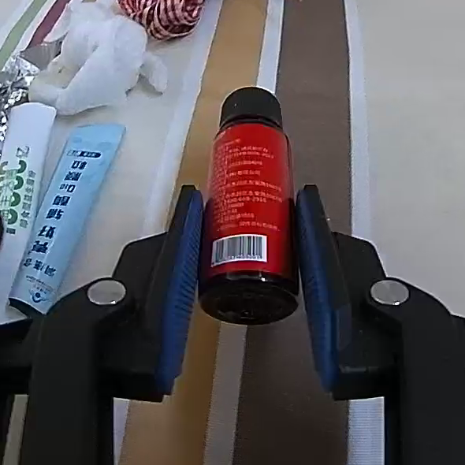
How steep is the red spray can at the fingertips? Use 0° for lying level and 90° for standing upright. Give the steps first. Ends: lower [246, 324]; upper [250, 87]
Axis, upper to lower (right, down, forward): x=-0.04, y=0.83, z=-0.56
Up: x=-0.17, y=-0.47, z=-0.87
Result: 6°.
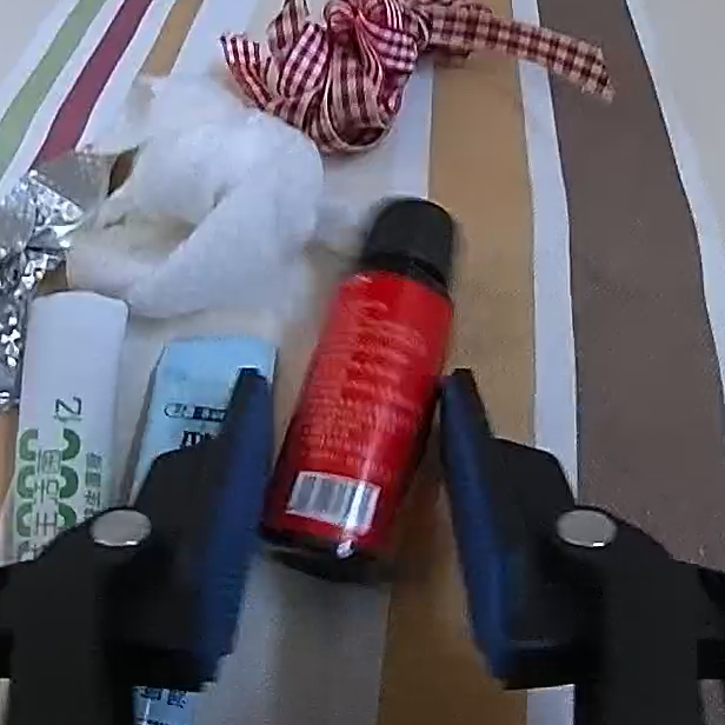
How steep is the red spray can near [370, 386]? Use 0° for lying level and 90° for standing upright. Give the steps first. Ends: upper [424, 199]; lower [312, 570]
Axis, lower to upper (right, down, forward): x=0.26, y=-0.85, z=0.46
Up: x=-0.08, y=-0.48, z=-0.87
Result: 0°.
